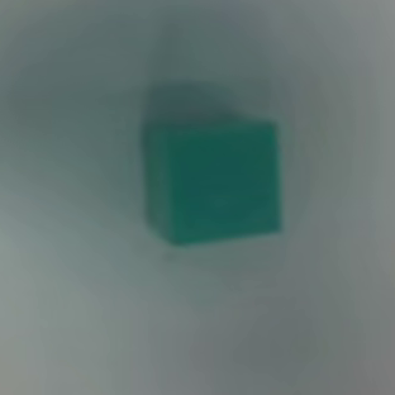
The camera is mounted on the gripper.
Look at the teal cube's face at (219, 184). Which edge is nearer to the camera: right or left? Left
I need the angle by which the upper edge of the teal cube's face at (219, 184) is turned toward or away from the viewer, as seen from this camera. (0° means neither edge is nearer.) 3 degrees toward
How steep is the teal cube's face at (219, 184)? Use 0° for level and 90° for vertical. 6 degrees
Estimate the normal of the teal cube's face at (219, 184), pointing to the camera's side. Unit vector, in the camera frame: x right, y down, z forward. x=0.24, y=0.07, z=-0.97
